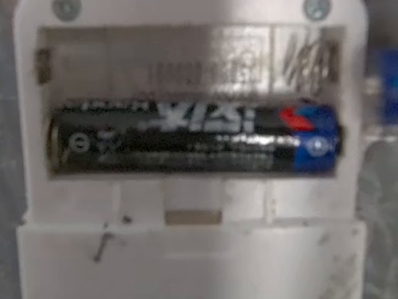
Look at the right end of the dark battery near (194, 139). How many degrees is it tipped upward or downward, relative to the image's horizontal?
1° downward
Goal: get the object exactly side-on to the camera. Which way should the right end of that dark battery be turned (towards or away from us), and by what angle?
0°
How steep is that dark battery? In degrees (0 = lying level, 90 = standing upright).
25°
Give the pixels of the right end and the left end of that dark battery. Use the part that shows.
(342, 141) and (47, 137)
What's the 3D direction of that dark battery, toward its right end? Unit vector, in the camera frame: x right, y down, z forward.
x=1.00, y=0.01, z=0.02
